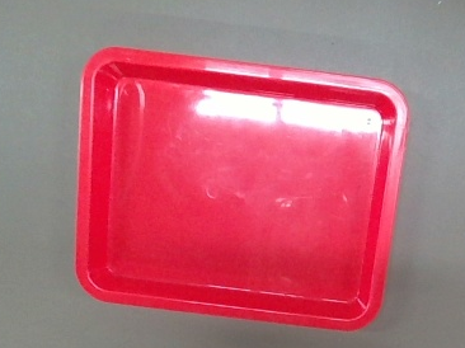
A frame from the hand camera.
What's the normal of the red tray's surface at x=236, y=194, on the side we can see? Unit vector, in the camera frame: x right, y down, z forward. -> (-0.16, 0.05, -0.99)
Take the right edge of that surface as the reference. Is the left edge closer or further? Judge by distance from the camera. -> further
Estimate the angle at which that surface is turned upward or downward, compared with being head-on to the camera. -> down by 5 degrees
